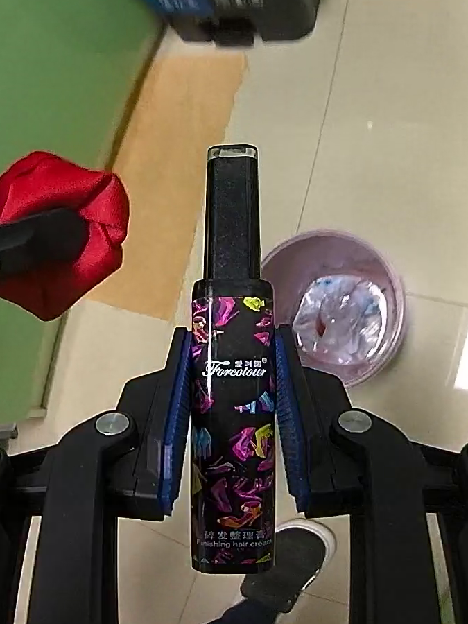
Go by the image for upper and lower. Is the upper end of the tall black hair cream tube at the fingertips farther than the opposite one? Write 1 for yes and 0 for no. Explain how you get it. Ends: upper (232, 145); lower (234, 575)
Axis, lower to upper (right, down, forward): [-0.01, -0.96, 0.28]
Result: 1
